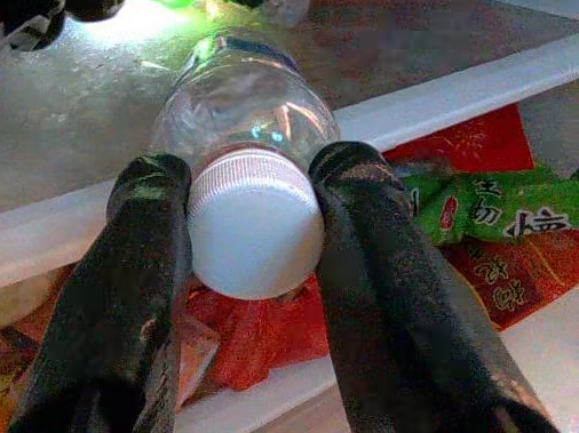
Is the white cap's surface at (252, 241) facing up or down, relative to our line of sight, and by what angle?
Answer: 29 deg down
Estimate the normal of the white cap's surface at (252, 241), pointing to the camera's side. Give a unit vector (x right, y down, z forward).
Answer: (0.05, 0.44, -0.90)
